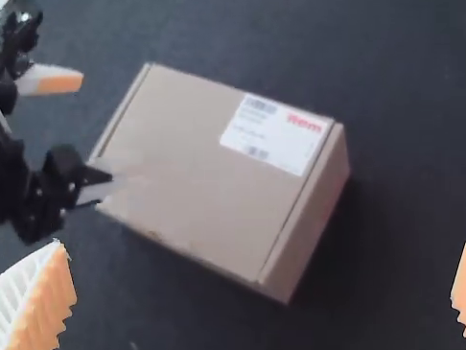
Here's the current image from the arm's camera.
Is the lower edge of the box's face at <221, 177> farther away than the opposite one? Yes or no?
no
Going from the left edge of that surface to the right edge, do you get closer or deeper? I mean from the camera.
closer
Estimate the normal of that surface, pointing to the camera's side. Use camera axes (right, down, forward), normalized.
[-0.25, -0.40, -0.88]
